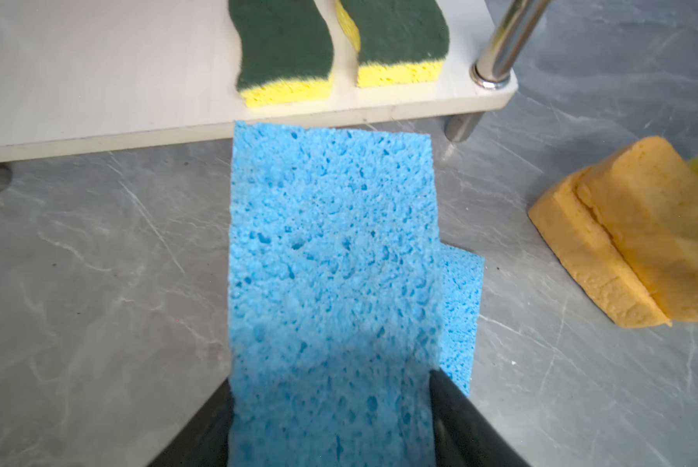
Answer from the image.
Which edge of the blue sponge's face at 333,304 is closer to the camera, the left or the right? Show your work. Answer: Normal (right, down, forward): x=0.21, y=-0.21, z=-0.95
Result: the left edge
